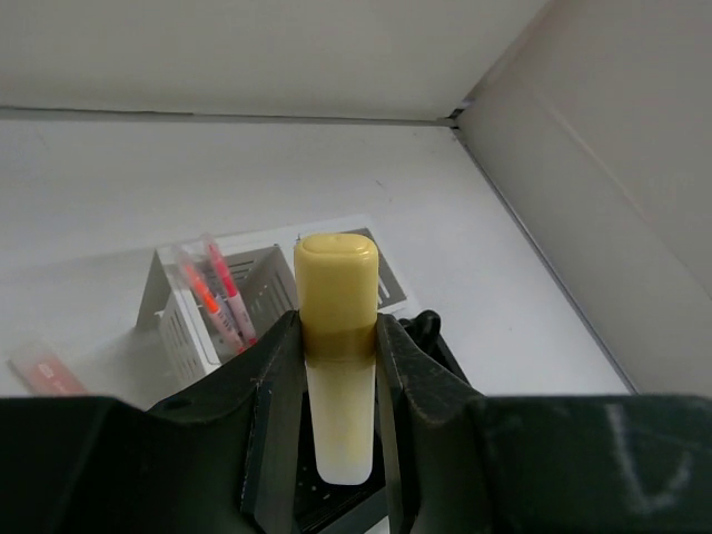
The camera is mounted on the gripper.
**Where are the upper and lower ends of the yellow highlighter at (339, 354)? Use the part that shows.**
(332, 234) and (347, 485)

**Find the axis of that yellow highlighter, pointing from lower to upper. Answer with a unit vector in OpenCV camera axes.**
x=-0.02, y=-0.82, z=-0.57

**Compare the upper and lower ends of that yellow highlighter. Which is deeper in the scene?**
the lower end

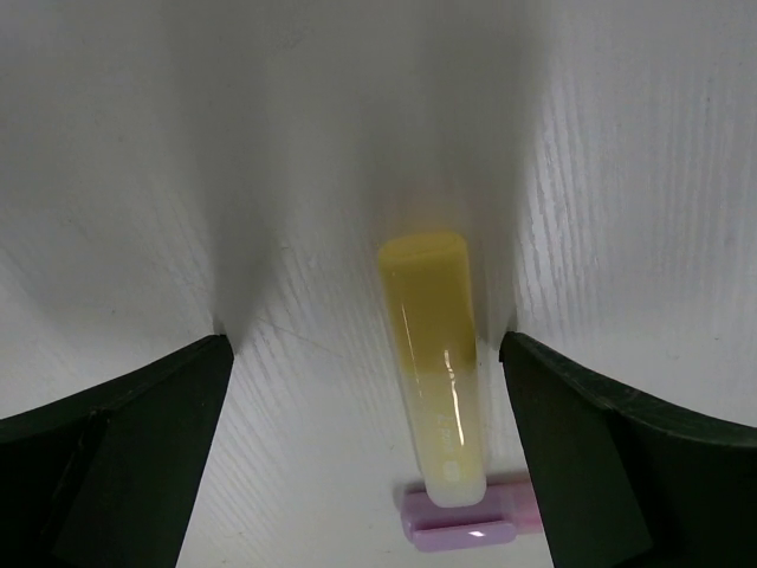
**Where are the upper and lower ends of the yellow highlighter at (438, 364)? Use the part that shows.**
(422, 233) and (455, 506)

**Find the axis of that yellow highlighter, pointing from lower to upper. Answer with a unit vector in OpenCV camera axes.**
x=-0.16, y=-0.80, z=-0.58

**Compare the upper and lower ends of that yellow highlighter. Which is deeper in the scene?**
the lower end

